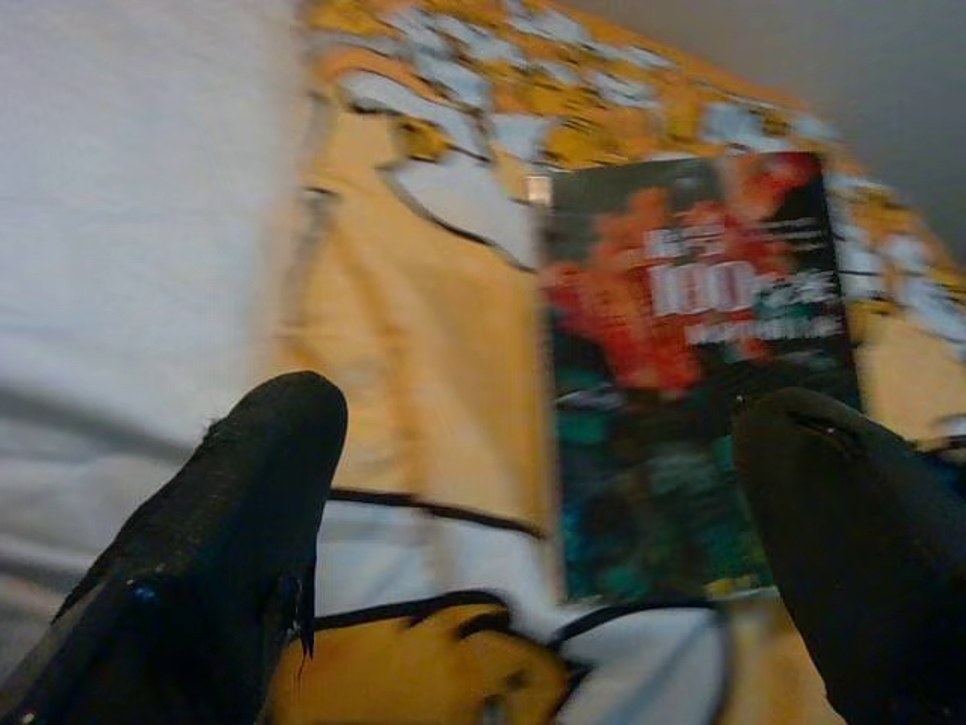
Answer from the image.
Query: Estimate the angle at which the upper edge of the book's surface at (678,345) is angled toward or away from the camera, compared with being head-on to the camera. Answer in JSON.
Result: {"direction": "away", "degrees": 13}
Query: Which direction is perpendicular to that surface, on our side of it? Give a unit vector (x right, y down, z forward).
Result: (-0.06, -0.19, -0.98)
